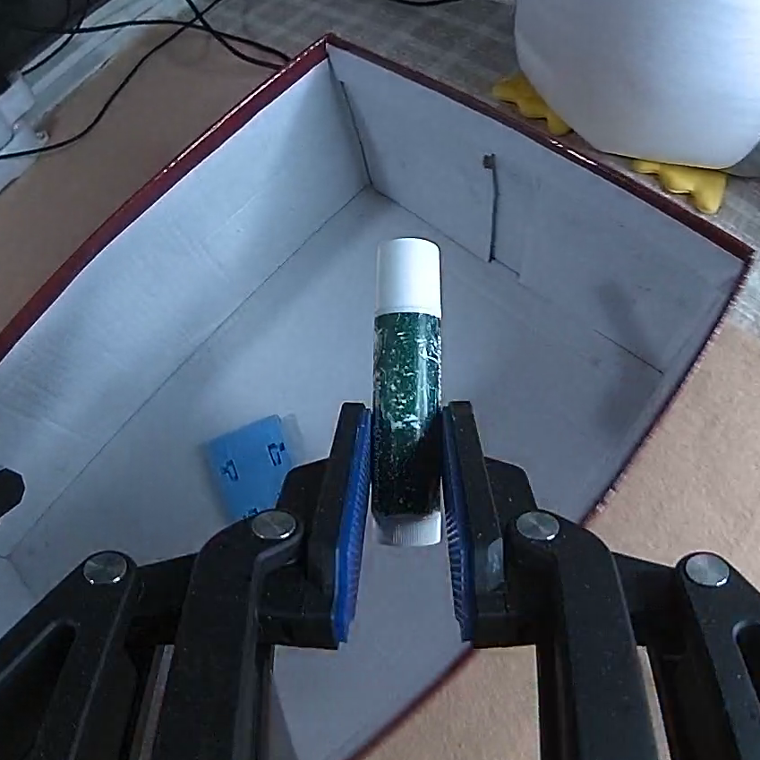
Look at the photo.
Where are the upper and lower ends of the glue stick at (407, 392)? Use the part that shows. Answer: (410, 238) and (403, 545)
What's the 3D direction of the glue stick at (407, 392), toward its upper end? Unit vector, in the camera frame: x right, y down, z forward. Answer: x=0.03, y=-0.98, z=0.17
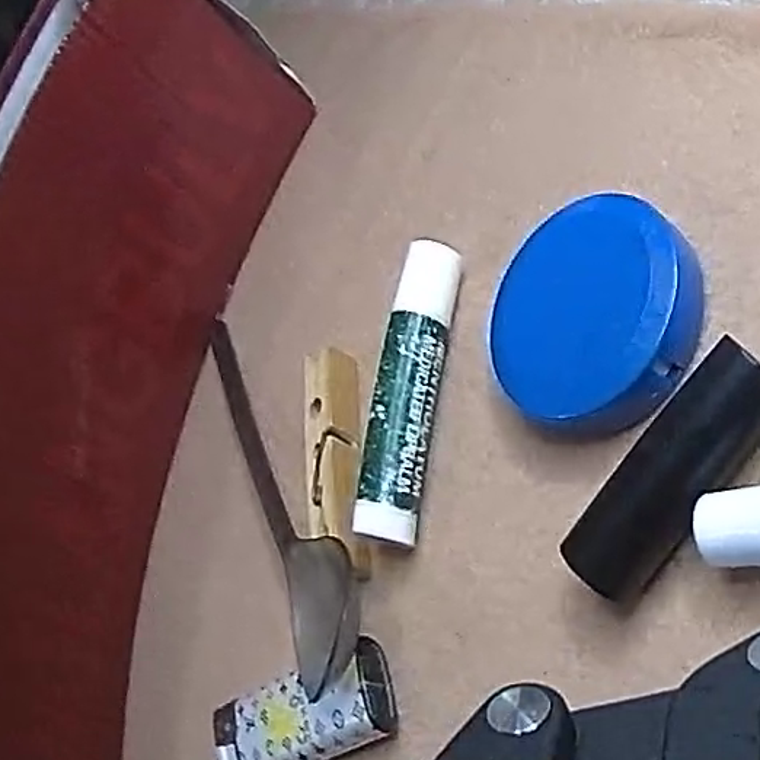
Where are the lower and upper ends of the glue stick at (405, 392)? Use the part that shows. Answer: (384, 542) and (439, 243)
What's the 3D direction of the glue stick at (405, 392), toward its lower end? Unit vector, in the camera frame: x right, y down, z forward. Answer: x=-0.24, y=0.94, z=-0.24
